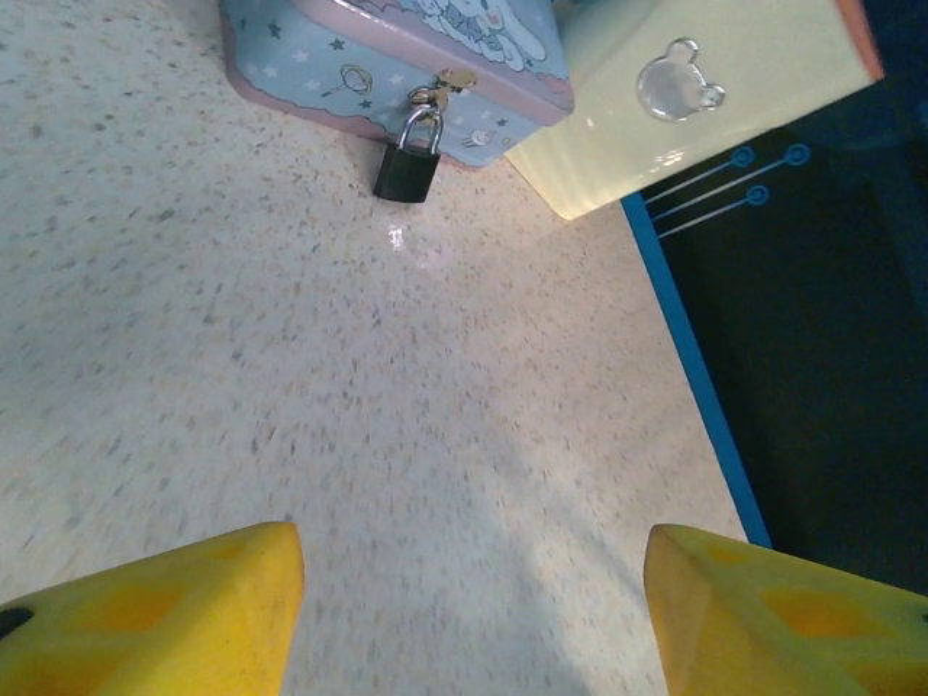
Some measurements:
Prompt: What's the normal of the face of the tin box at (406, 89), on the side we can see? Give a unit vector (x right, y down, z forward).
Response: x=0.18, y=0.97, z=-0.17

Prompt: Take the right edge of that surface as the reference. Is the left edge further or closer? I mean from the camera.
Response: Closer.

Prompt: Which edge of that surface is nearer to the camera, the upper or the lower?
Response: Upper.

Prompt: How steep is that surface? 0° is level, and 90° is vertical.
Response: 89 degrees.

